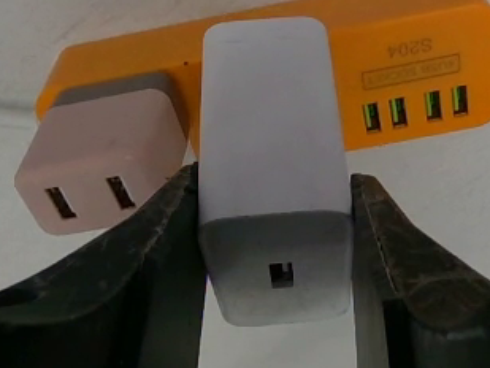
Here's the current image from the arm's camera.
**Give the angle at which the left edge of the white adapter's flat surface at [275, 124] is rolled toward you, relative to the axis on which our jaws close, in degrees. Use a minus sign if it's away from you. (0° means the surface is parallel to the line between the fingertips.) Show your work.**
Normal (right, down, forward): [-0.10, -0.53, -0.84]
Line between the fingertips: [0.99, 0.01, -0.11]
Result: -1

